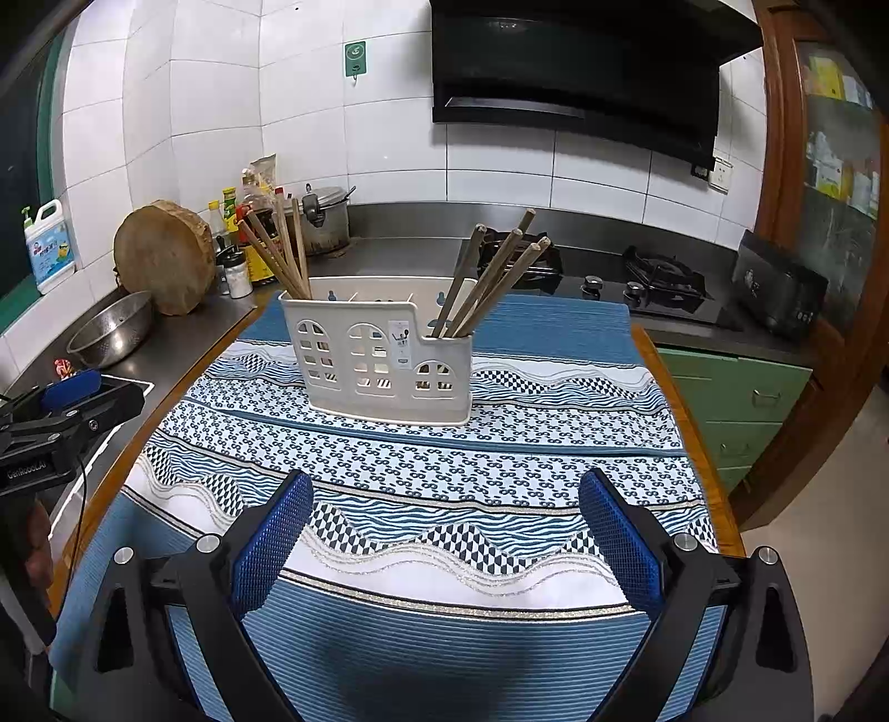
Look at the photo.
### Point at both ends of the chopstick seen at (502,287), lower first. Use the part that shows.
(458,338) and (546,236)

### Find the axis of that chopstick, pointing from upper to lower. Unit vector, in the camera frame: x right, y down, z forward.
(-0.37, 0.42, 0.83)

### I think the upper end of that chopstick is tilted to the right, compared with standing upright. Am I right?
Yes.

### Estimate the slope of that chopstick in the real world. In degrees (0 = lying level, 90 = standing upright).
56 deg.

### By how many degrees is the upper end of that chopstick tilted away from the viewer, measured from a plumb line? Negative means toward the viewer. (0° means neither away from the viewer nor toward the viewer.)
-23

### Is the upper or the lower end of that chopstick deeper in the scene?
The lower end.

